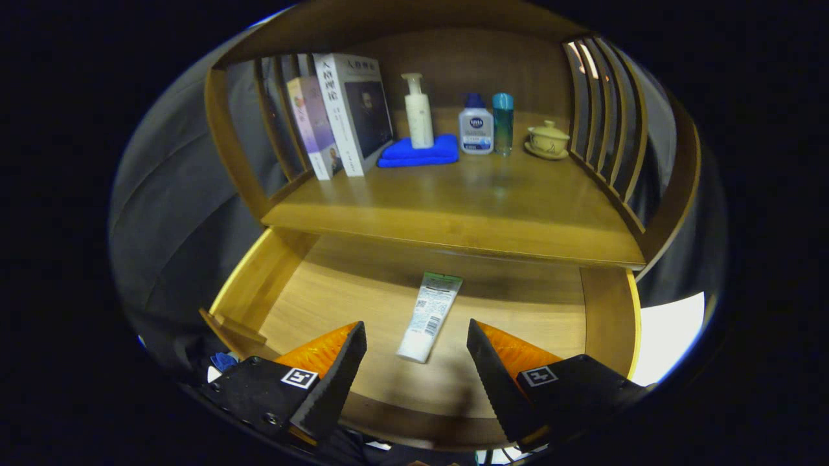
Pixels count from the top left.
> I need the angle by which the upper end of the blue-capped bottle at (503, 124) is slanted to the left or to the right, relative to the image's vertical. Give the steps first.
Ends: upper (502, 93); lower (502, 155)
Result: Right by 1°
